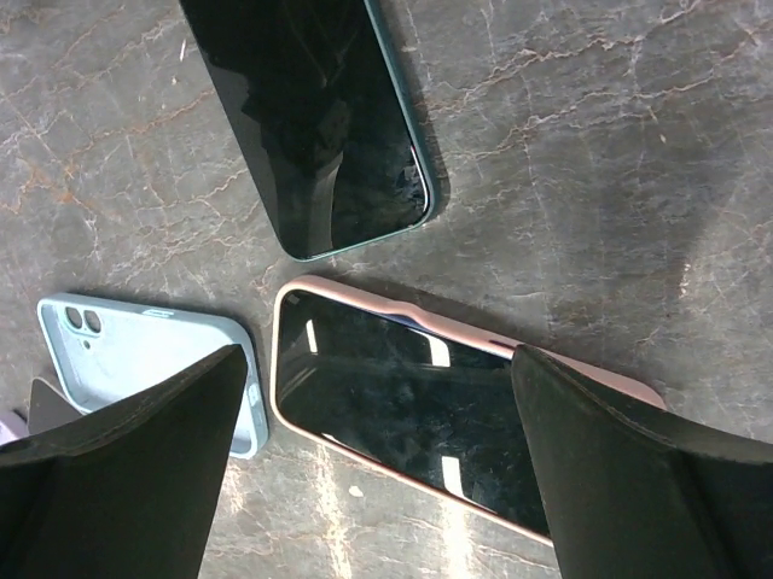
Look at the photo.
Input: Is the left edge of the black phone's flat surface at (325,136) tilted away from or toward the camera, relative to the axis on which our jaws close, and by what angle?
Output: 24° away from the camera
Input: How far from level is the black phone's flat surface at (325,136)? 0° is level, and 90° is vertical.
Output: 1°
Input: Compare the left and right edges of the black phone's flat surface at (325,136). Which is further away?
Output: the left edge
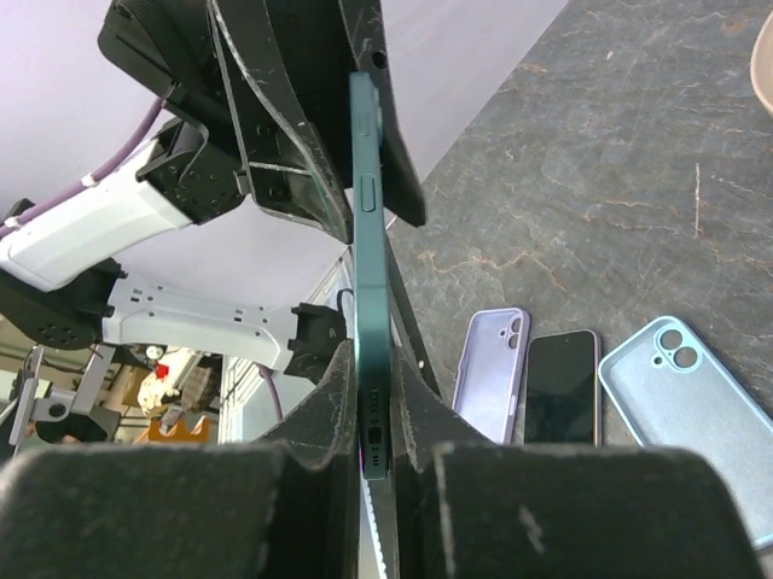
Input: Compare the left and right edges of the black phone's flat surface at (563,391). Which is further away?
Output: the left edge
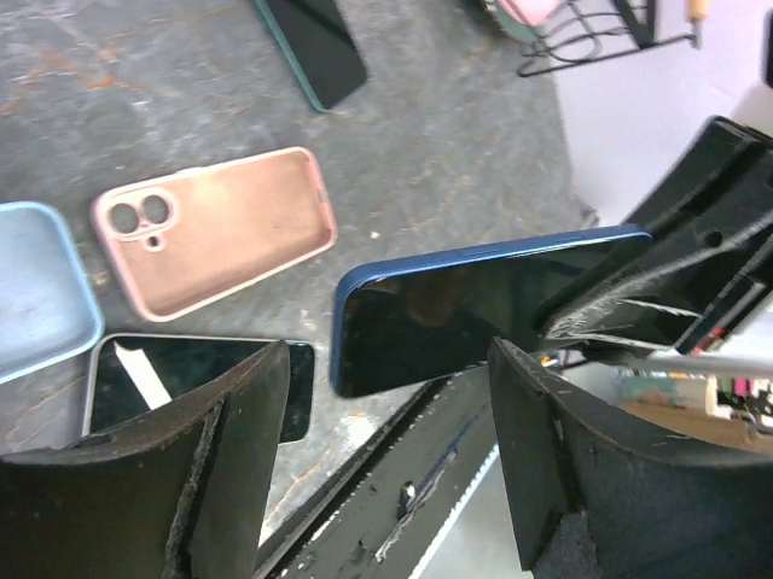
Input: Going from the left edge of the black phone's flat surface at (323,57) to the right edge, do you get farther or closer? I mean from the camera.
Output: farther
